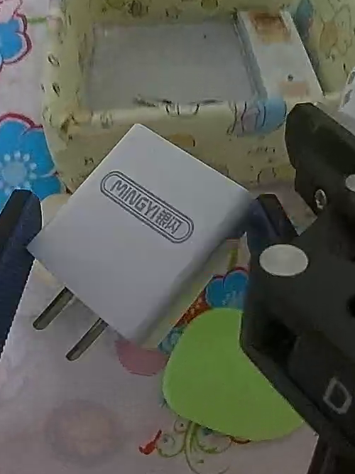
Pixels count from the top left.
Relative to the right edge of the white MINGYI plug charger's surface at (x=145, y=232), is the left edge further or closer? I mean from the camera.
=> Further
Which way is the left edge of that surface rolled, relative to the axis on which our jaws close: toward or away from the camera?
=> Away from the camera
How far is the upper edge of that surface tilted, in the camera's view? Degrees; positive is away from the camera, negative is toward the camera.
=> 14
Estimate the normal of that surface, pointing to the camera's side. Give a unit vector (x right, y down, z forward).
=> (-0.13, -0.23, -0.96)
